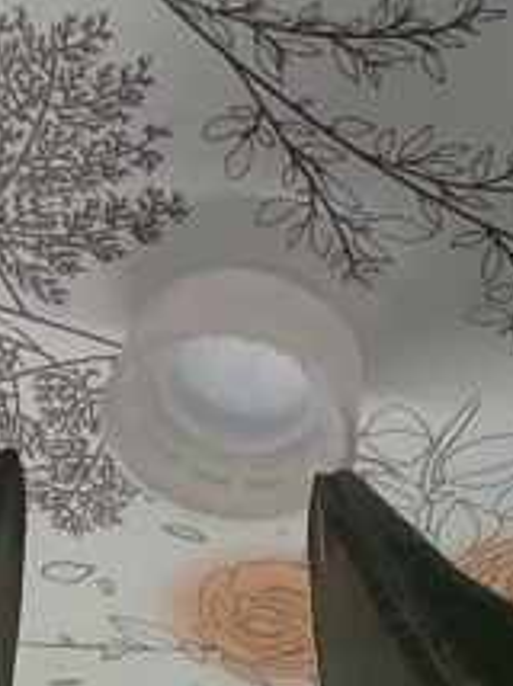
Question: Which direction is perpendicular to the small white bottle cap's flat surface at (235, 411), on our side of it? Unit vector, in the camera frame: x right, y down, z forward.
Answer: [-0.16, 0.54, -0.83]

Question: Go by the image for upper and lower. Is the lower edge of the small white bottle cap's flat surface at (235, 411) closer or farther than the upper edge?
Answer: Farther

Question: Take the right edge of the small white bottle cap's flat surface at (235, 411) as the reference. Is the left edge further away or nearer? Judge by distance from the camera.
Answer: Further away

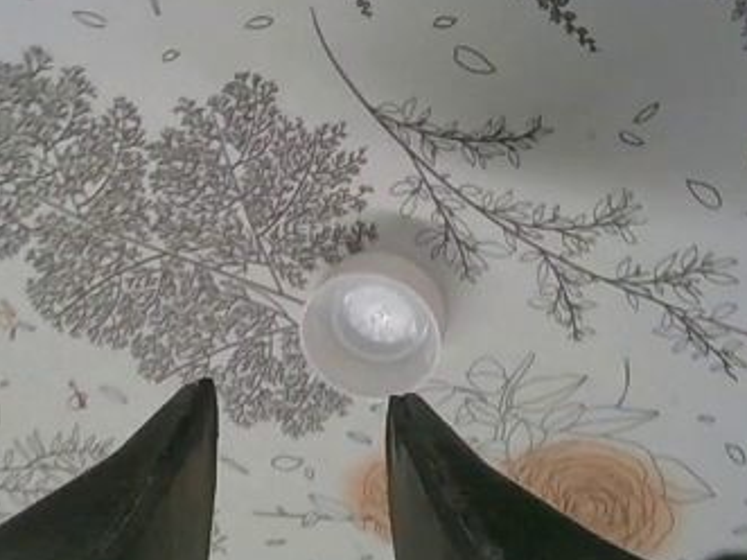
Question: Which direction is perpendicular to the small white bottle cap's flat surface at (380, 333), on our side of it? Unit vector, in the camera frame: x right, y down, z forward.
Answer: [-0.21, 0.39, -0.90]

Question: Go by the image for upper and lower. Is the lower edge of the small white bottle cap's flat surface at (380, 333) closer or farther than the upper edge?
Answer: Farther

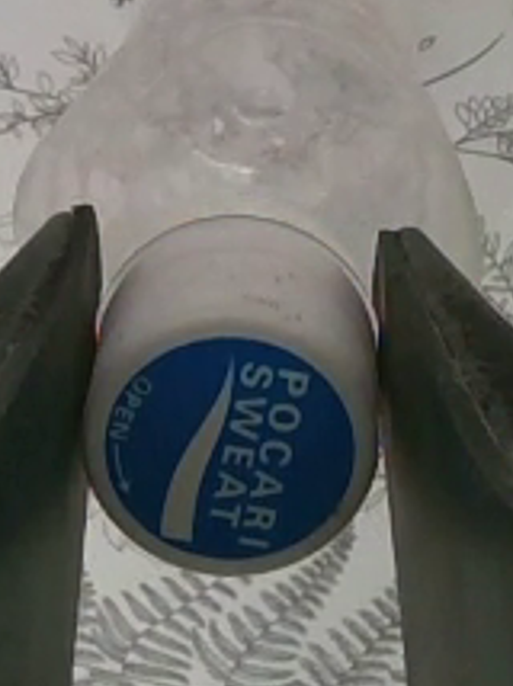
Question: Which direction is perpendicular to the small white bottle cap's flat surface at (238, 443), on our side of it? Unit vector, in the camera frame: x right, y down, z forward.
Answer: [0.00, 0.37, -0.93]

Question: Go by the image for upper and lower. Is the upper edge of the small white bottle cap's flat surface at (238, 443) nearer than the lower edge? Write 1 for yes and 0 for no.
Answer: 1

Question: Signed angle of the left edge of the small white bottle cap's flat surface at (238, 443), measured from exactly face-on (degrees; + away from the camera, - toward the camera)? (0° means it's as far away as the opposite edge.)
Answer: 1

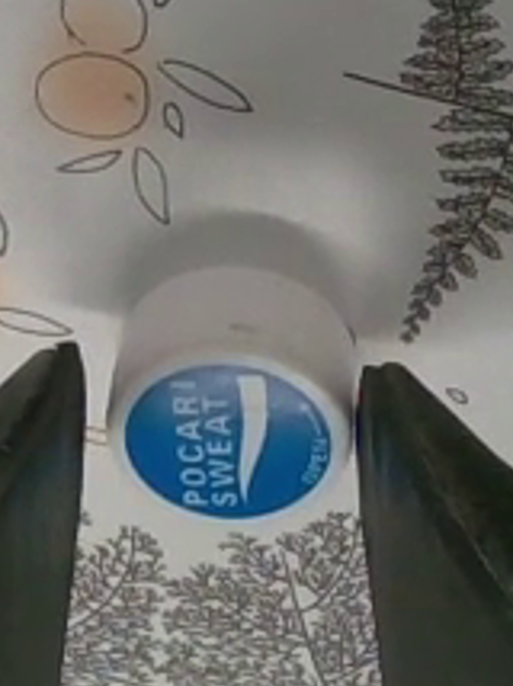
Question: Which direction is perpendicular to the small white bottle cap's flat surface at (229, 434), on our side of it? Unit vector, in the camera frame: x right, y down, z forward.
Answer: [-0.01, 0.45, -0.89]

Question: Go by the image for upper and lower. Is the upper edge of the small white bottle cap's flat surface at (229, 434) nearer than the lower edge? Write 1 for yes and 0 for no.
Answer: 1

